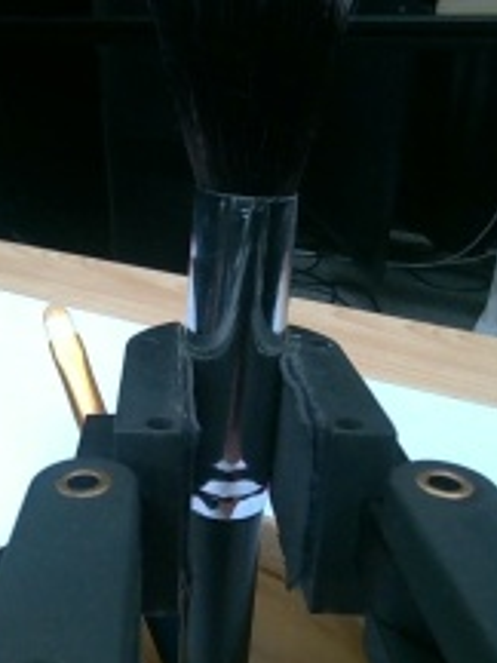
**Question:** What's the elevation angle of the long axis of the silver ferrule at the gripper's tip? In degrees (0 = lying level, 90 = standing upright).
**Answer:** 73°

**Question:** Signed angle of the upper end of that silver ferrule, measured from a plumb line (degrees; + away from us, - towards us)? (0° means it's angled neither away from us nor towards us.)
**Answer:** 16

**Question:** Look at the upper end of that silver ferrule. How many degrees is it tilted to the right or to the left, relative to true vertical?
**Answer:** right by 4°

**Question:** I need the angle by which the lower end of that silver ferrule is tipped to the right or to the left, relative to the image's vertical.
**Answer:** left by 2°

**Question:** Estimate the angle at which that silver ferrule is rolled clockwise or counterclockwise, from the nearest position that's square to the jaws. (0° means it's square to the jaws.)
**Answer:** 0°

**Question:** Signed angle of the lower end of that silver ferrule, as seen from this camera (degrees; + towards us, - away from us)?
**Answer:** -18

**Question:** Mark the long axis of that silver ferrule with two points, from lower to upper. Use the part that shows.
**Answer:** (233, 518) and (244, 192)

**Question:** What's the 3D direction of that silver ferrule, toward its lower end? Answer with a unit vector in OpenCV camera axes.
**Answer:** (-0.03, 0.96, 0.26)

